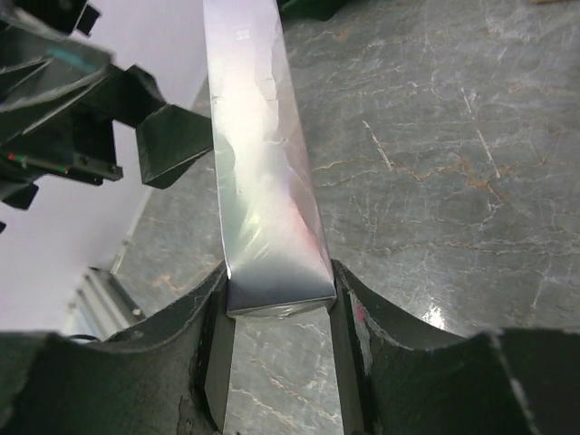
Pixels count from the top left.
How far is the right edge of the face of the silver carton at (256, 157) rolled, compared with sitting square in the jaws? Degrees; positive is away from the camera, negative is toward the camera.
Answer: -5
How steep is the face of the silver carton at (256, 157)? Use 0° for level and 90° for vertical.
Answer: 32 degrees
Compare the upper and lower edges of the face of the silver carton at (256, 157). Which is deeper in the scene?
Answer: Upper
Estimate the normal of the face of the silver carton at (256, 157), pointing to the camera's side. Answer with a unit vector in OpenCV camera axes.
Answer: [-0.08, -0.39, -0.92]
